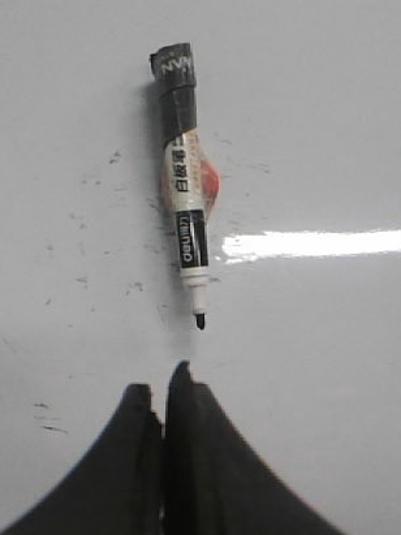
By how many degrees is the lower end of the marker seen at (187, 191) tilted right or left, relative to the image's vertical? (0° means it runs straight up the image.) right by 6°
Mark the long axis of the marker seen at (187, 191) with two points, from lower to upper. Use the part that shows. (201, 328) and (172, 44)
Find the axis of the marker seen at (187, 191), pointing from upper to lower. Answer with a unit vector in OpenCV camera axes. [0.10, 0.99, -0.01]
